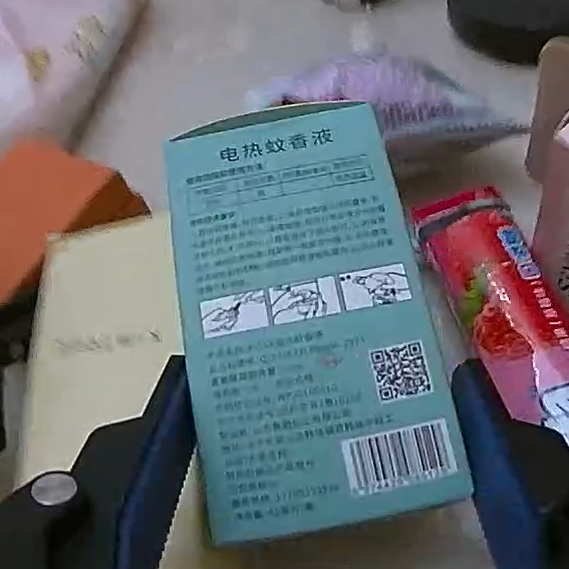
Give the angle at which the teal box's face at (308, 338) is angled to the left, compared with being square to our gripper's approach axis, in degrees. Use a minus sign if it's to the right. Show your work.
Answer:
Normal (right, down, forward): x=-0.17, y=-0.30, z=-0.94
Fingers: x=0.07, y=-0.36, z=0.93
Result: 8
